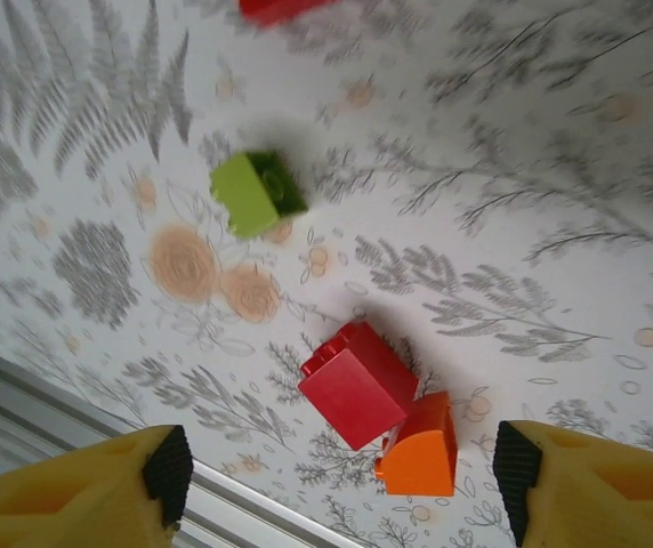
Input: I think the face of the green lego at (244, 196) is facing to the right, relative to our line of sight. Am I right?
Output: No
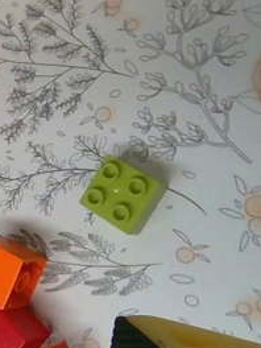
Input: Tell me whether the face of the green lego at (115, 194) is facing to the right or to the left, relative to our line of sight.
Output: Left
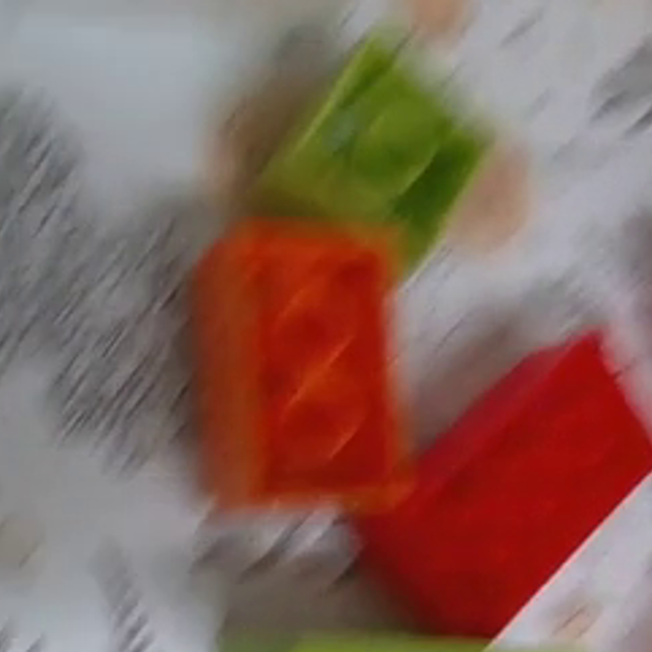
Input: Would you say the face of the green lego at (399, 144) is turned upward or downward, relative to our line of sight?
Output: Up
